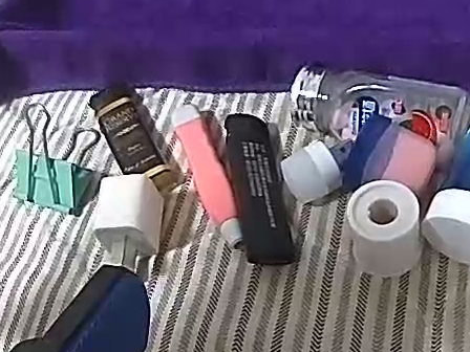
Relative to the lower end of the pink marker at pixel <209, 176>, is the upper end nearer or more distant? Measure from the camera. More distant
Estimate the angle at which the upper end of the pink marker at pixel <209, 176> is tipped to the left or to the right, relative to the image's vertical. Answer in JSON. {"direction": "left", "degrees": 21}
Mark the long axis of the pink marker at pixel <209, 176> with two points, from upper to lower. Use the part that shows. <183, 105> and <237, 246>
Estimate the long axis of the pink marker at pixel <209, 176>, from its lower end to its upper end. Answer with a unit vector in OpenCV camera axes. [-0.30, -0.73, 0.61]
